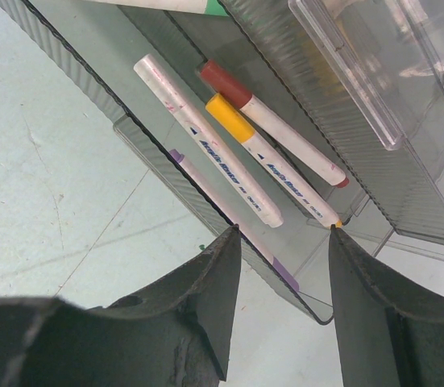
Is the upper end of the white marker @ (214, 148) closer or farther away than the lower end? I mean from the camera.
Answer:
Closer
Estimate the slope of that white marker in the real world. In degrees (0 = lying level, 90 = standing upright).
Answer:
0 deg
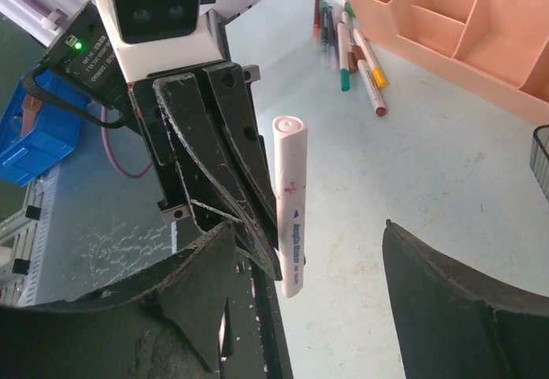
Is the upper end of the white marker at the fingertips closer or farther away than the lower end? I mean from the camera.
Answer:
Closer
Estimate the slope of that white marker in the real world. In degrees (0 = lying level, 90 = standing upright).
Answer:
57 deg
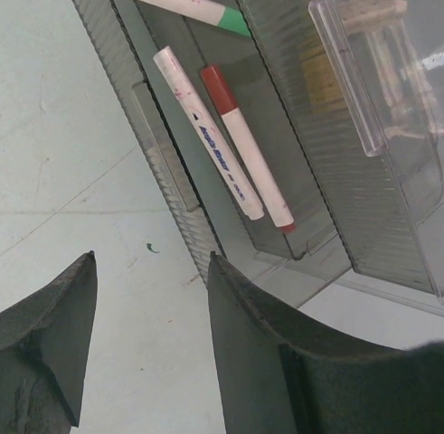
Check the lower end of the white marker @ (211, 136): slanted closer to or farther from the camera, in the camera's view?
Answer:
Farther
